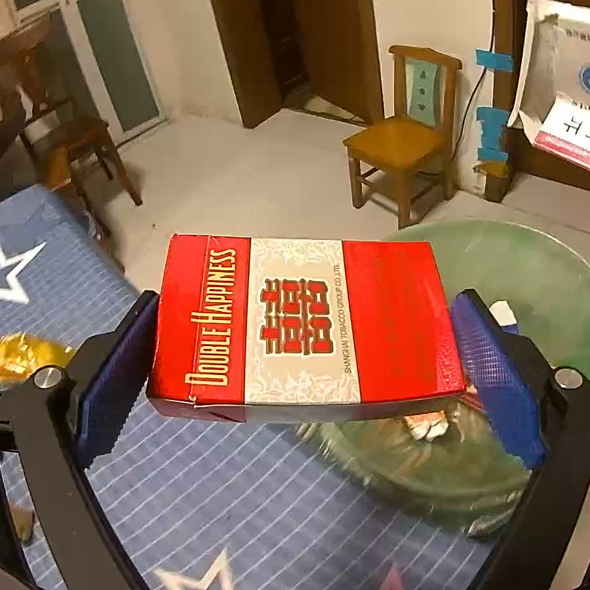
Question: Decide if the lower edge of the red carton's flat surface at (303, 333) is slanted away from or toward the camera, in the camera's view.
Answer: toward the camera

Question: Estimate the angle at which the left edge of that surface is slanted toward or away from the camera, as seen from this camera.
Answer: toward the camera by 6°

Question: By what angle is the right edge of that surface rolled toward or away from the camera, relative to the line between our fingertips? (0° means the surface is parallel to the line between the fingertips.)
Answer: away from the camera by 5°

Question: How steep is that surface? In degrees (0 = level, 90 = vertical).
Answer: 17°

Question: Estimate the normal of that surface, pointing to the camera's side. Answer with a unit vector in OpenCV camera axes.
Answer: (0.08, -0.49, -0.87)

